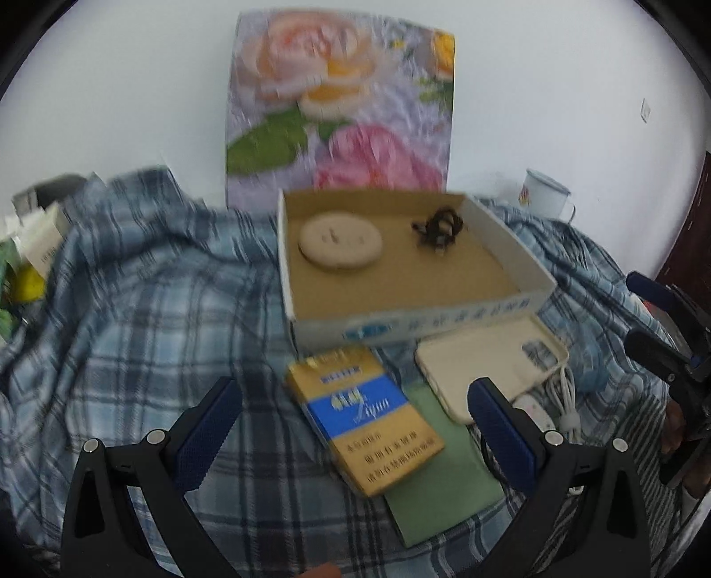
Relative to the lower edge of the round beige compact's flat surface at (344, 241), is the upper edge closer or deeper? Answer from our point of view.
deeper
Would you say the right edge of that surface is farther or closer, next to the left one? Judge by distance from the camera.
farther
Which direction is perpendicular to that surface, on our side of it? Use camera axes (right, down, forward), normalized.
[0.15, -0.66, -0.74]
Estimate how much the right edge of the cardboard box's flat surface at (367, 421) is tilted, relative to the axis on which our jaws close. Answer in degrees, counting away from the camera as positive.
13
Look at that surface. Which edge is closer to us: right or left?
left
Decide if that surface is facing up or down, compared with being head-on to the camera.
up
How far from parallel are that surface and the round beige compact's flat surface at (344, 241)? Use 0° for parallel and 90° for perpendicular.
16°
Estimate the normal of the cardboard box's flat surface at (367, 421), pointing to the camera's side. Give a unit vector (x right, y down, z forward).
[0.23, -0.82, -0.52]
